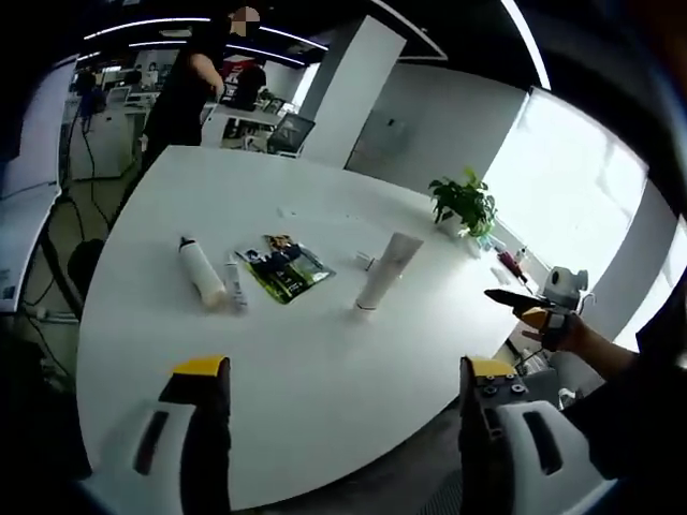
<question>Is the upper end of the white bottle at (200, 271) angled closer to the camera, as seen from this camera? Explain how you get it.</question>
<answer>Ends: upper (183, 236); lower (220, 305)
Axis, lower to upper (right, down, forward): (-0.71, -0.64, 0.31)
Result: no</answer>
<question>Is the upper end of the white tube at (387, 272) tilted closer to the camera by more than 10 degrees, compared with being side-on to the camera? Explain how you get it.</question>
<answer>Ends: upper (411, 233); lower (361, 309)
Axis, lower to upper (right, down, forward): (0.39, -0.77, -0.50)
Result: yes</answer>
